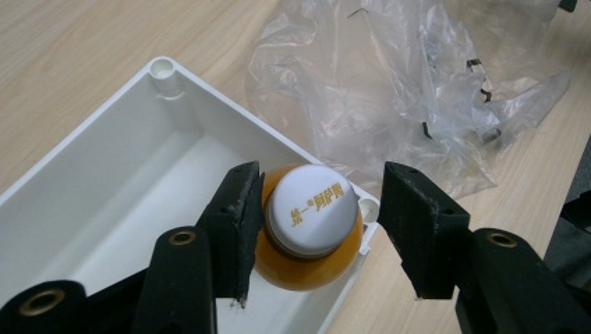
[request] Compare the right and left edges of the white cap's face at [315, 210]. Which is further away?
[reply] right
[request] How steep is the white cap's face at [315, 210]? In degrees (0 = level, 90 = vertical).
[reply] 7°
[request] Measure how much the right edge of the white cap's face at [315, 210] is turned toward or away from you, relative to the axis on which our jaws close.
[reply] away by 9°
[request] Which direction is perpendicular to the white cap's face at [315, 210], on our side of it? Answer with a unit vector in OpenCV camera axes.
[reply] [0.16, -0.21, -0.96]
